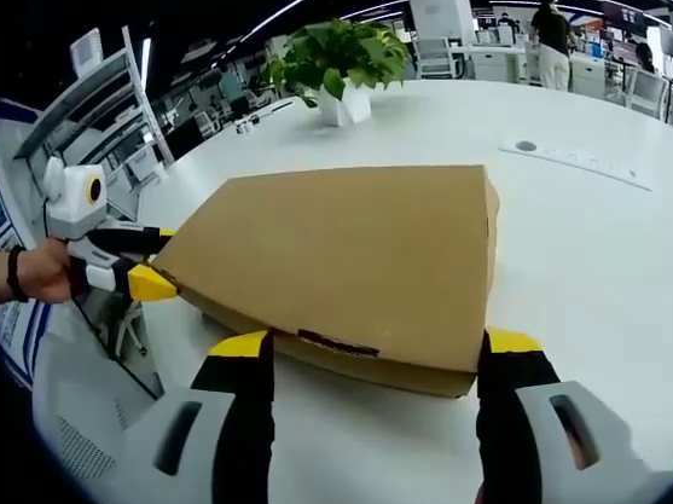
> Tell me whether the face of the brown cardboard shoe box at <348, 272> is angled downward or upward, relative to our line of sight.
upward
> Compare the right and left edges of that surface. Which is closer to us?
the right edge
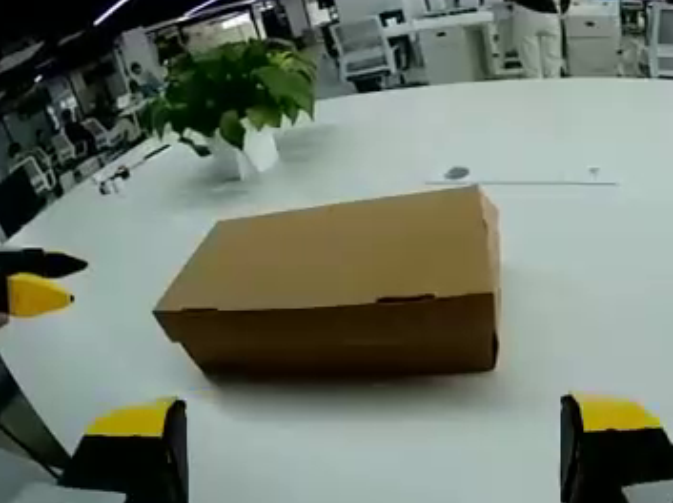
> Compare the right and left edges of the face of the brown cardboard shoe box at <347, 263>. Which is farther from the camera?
the left edge
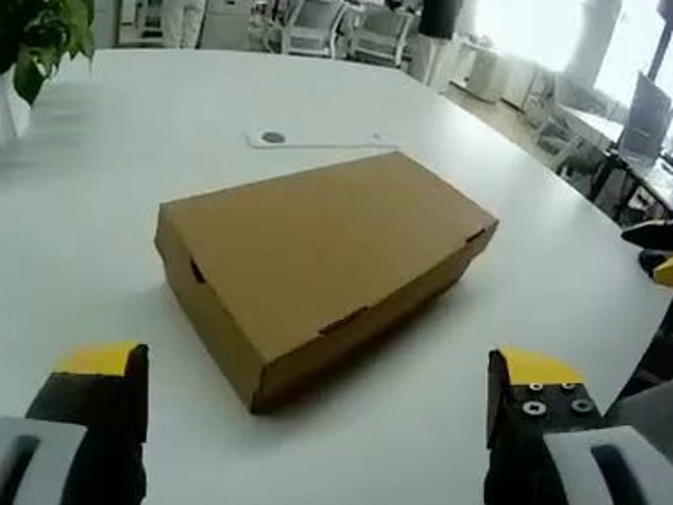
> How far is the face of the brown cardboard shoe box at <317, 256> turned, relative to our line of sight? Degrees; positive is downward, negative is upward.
-46
